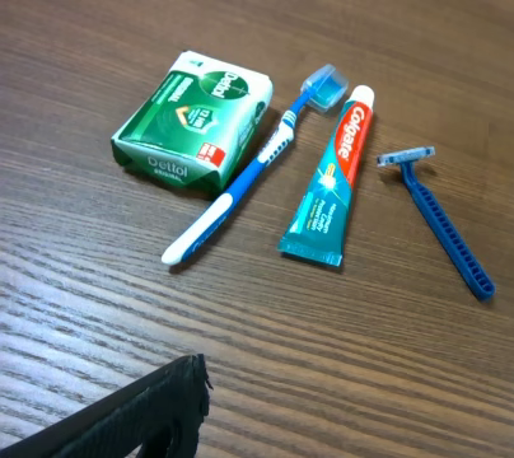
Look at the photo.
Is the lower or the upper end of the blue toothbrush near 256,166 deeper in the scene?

the upper end

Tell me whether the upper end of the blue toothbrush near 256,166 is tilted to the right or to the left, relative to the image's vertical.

to the right

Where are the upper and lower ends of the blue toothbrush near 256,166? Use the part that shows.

336,70 and 171,268

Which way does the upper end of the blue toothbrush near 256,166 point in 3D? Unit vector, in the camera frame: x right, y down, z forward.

[0.49, -0.72, 0.49]

